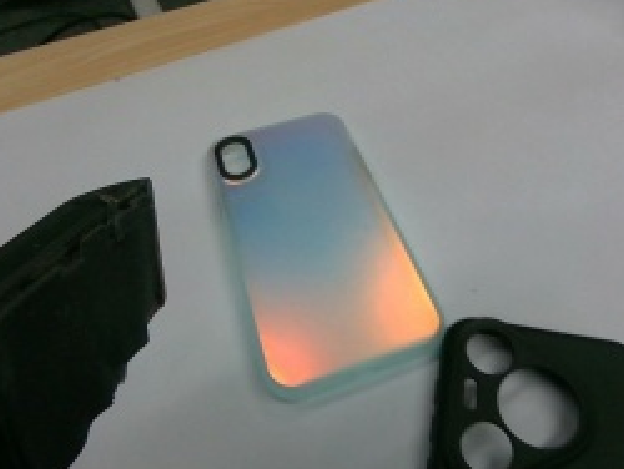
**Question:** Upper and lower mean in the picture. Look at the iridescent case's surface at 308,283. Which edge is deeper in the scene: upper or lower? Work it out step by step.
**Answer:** Normal (right, down, forward): (-0.06, -0.56, -0.83)
Result: Upper.

